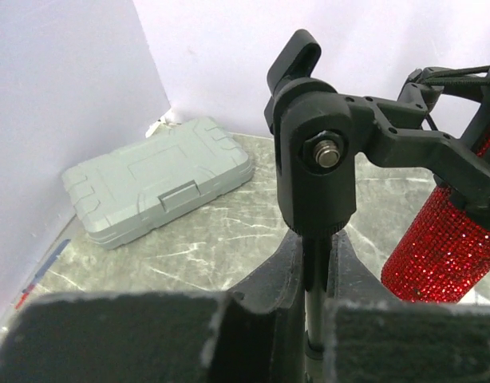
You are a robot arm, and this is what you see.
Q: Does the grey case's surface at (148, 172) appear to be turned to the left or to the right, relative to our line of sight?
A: To the left.
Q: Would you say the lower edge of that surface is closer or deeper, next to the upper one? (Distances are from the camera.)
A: Closer.
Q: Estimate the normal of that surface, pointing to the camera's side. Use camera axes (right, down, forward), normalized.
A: [-0.10, -0.62, -0.78]
